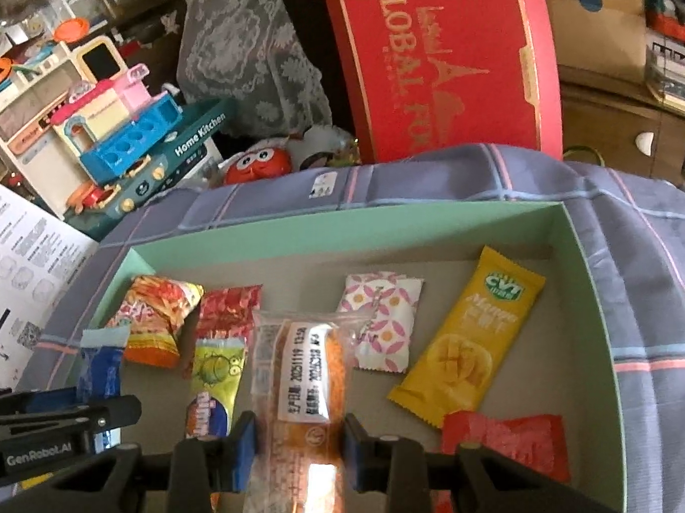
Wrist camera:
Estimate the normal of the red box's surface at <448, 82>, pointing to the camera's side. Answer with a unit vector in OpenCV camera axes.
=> (-0.32, 0.47, -0.82)
